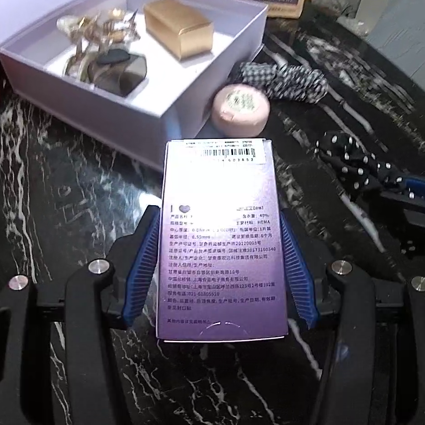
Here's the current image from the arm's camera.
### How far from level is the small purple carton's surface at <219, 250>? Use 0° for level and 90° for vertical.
8°.

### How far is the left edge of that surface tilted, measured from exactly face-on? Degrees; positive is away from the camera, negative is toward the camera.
-2

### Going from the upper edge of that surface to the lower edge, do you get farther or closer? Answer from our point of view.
Closer.

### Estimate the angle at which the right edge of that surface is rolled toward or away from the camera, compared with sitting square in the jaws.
1° away from the camera.

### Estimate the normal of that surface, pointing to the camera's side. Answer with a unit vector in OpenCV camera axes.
[0.02, -0.31, -0.95]

